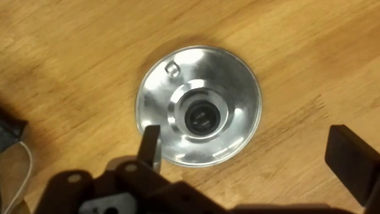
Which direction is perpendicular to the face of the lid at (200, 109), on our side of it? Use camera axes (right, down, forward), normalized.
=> [0.05, 0.29, -0.96]
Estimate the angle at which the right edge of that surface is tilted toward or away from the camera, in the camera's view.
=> away by 5 degrees
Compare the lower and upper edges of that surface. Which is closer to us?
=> upper
